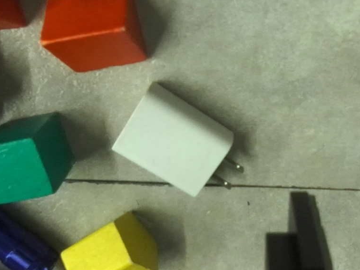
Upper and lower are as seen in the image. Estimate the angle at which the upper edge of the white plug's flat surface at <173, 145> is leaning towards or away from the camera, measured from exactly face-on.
towards by 21 degrees
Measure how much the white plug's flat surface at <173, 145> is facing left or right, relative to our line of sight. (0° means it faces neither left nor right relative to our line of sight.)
left by 7 degrees
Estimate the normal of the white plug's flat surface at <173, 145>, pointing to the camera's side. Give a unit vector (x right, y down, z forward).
(-0.10, 0.34, -0.94)
